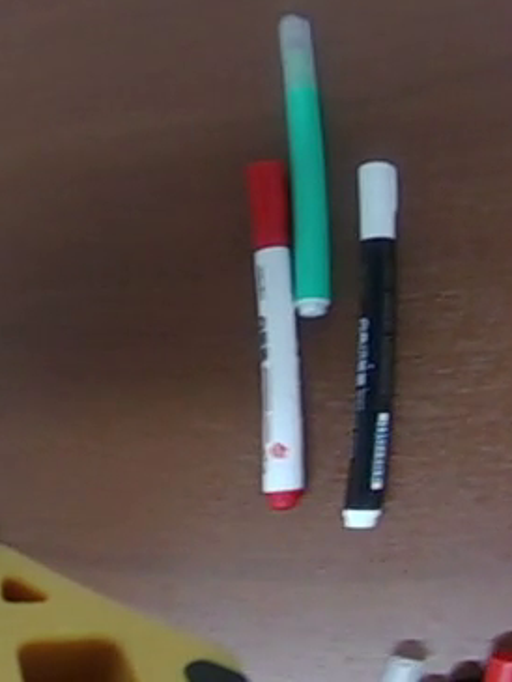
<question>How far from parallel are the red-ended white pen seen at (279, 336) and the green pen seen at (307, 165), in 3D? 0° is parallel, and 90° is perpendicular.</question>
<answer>4°</answer>
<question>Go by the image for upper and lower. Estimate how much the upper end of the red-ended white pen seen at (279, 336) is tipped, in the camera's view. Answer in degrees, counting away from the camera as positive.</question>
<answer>10</answer>
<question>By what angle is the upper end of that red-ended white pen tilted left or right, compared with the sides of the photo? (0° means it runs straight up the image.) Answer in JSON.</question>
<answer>{"direction": "left", "degrees": 3}</answer>
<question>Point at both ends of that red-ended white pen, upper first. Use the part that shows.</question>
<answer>(262, 161) and (283, 509)</answer>
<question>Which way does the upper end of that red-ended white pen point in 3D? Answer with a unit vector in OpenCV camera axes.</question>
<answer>(-0.08, -0.98, 0.16)</answer>
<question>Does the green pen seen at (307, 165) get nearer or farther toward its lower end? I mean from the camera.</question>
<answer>nearer</answer>
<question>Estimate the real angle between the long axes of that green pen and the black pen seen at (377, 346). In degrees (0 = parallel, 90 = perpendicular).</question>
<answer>2°</answer>
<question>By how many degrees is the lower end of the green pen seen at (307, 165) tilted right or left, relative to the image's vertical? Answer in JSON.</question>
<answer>{"direction": "right", "degrees": 4}</answer>
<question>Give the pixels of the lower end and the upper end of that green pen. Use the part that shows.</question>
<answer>(313, 316) and (290, 15)</answer>
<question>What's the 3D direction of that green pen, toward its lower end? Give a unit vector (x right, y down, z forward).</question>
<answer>(0.00, 0.99, -0.13)</answer>
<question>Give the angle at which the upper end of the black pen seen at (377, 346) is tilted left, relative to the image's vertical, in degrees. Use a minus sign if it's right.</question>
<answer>-2</answer>
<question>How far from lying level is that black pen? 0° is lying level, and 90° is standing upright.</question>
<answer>0°</answer>
